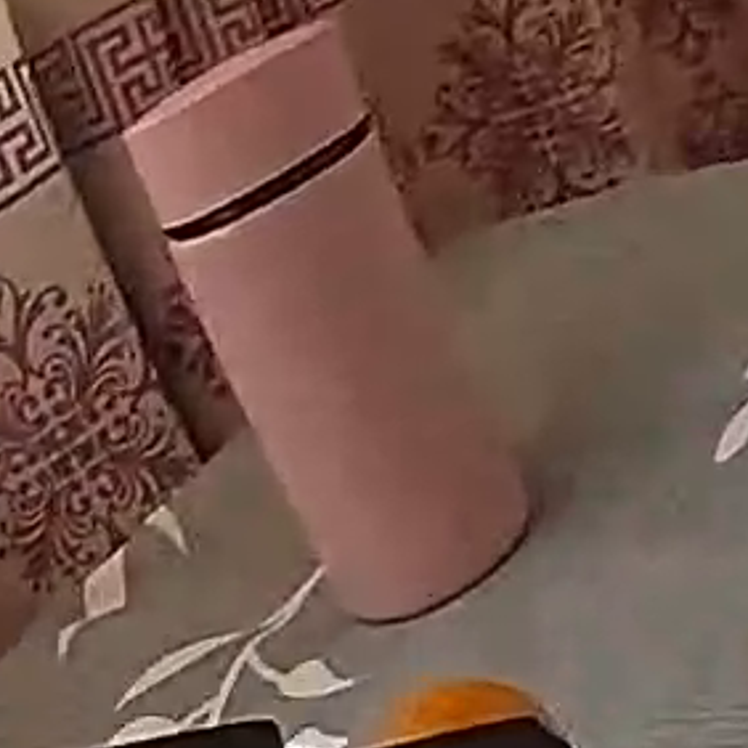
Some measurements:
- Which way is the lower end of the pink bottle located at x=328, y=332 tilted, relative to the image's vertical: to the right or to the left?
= to the right
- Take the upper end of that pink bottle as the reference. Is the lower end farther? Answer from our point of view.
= yes
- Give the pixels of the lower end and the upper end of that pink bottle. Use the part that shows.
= x=453, y=595 and x=221, y=64
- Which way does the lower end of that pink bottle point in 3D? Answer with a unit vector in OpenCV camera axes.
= [0.43, 0.85, 0.32]
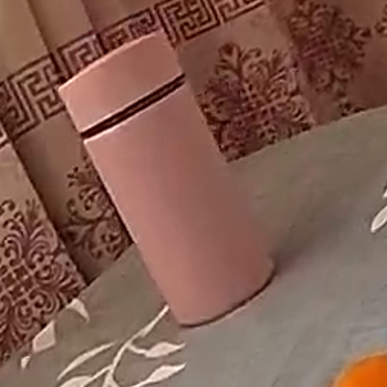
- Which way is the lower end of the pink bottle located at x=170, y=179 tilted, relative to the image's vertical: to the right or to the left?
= to the right
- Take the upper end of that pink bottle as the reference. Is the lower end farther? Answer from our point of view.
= yes
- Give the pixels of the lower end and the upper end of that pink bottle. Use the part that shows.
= x=233, y=308 and x=112, y=49
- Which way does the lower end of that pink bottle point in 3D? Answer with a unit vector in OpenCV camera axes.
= [0.44, 0.87, 0.22]
